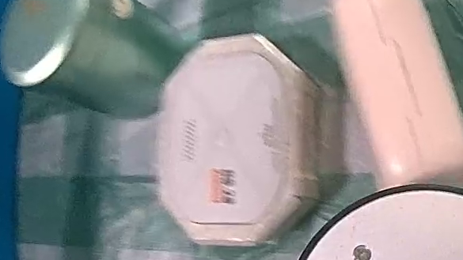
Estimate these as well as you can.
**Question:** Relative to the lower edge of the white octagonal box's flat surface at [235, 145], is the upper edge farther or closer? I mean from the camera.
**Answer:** Farther

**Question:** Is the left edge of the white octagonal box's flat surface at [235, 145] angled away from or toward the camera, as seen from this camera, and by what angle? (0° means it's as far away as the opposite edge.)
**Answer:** Away from the camera by 25 deg

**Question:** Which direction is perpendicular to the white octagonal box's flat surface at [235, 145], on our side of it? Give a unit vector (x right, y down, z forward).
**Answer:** [-0.42, -0.17, -0.89]

